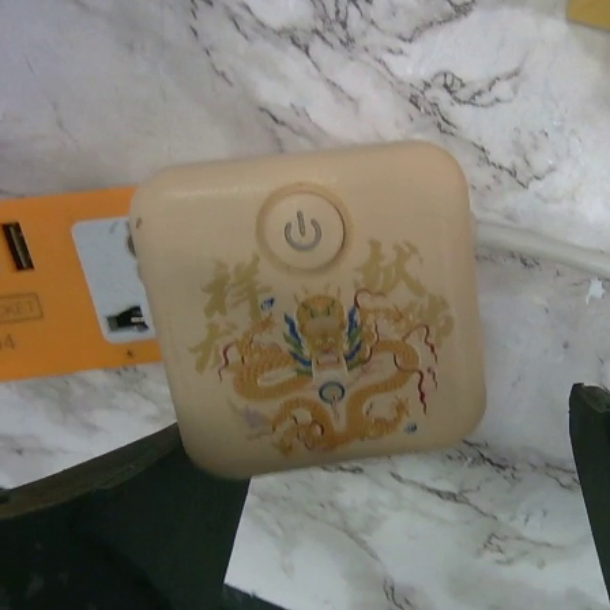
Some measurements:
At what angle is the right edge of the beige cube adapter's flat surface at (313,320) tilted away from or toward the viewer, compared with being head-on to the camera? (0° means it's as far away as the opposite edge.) 6° toward
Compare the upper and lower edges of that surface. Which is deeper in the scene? Lower
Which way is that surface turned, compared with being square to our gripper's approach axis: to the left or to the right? Right
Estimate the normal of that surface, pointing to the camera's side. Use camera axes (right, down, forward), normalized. (-0.11, 0.23, -0.97)
